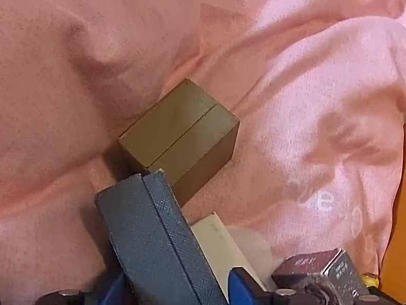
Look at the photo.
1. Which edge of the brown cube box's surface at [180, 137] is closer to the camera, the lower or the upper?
Lower.
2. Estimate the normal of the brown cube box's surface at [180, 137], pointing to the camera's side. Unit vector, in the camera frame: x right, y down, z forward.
(0.03, -0.38, -0.93)
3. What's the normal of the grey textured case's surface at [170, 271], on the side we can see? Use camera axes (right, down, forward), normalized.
(-0.06, -0.39, -0.92)
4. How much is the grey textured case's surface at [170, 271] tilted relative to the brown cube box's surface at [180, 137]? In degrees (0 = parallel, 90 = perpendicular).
5 degrees.
